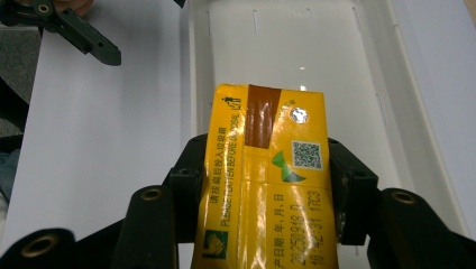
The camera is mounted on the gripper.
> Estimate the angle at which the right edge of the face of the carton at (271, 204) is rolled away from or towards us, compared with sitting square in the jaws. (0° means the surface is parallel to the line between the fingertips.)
away by 1 degree
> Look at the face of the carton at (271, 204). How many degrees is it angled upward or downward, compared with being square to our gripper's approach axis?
up by 40 degrees
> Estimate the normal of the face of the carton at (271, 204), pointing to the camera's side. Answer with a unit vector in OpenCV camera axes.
(0.03, -0.38, -0.92)
